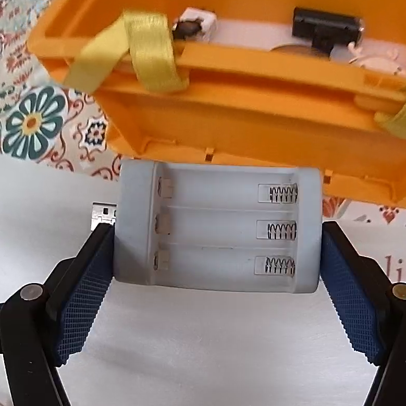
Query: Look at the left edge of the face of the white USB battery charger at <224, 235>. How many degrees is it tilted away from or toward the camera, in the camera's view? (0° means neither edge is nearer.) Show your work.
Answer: Normal (right, down, forward): (-0.10, -0.10, -0.99)
Result: away from the camera by 2 degrees
